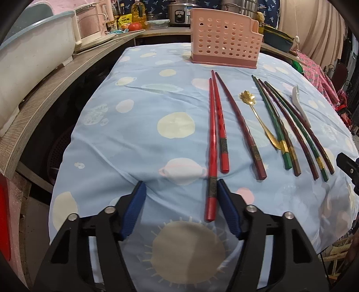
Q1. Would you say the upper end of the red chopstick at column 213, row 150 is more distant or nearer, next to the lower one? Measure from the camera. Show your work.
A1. Ends: upper column 210, row 78; lower column 209, row 221
Axis, lower to upper (right, down, forward): x=0.14, y=-0.80, z=0.58
Result: More distant

